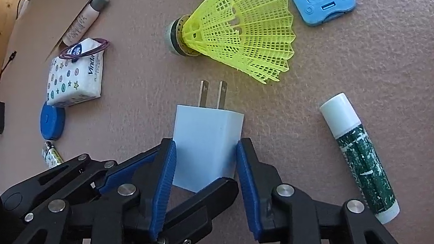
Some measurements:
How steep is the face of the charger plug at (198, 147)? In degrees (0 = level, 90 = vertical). 2°
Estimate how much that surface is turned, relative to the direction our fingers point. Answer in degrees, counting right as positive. -31
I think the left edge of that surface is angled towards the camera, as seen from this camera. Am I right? no
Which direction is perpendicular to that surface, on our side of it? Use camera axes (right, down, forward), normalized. (-0.41, -0.07, -0.91)
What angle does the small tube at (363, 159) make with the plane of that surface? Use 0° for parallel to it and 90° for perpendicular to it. 2°
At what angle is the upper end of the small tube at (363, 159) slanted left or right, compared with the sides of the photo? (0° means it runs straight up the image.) 26° left
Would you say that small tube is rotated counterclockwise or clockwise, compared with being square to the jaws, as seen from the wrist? counterclockwise
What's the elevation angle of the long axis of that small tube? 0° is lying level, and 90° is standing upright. 1°
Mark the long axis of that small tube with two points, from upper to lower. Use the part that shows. (329, 99) and (390, 220)
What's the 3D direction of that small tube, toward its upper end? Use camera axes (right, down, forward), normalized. (-0.40, -0.87, 0.29)
